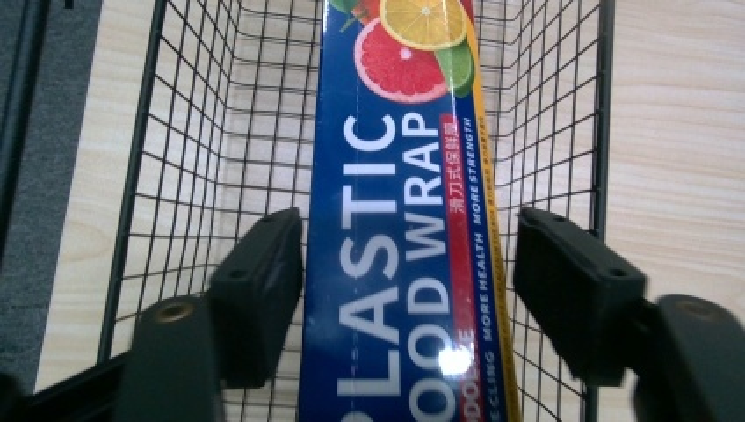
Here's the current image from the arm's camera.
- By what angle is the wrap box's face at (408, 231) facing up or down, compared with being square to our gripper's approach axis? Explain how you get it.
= Normal (right, down, forward): x=0.05, y=-0.31, z=-0.95
Fingers: x=0.00, y=-0.30, z=0.95
Result: 36° up
